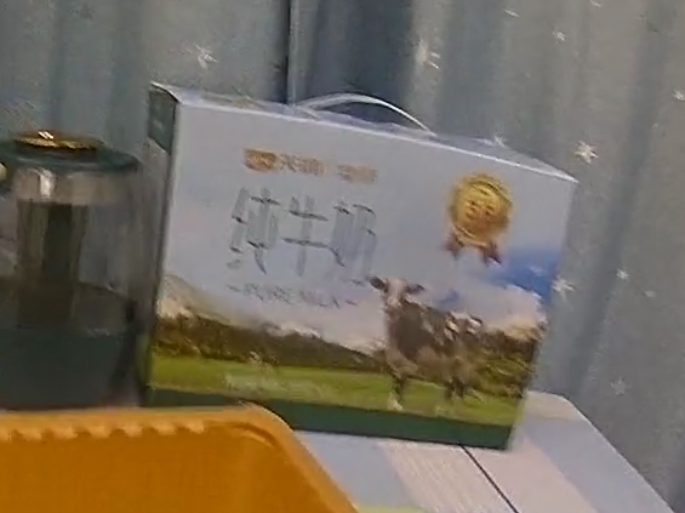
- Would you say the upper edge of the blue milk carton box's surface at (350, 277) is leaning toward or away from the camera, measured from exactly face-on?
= Toward.
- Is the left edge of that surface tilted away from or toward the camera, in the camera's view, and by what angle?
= 19° toward.
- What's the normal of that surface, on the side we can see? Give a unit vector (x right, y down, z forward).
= x=0.31, y=0.24, z=-0.92
